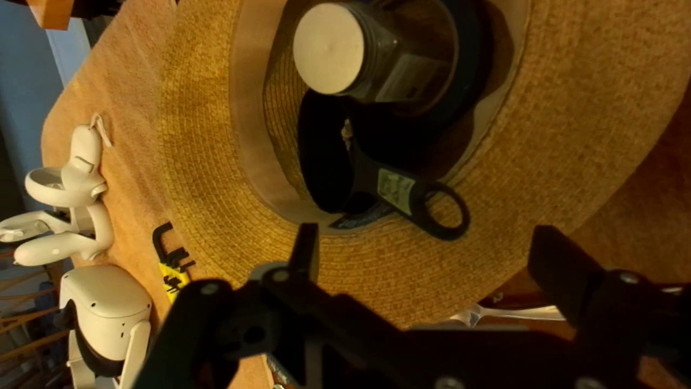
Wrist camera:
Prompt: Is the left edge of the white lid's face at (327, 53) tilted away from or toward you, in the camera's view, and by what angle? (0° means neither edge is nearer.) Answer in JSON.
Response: {"direction": "away", "degrees": 33}

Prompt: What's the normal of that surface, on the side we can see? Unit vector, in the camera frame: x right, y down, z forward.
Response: (-0.51, 0.24, -0.83)

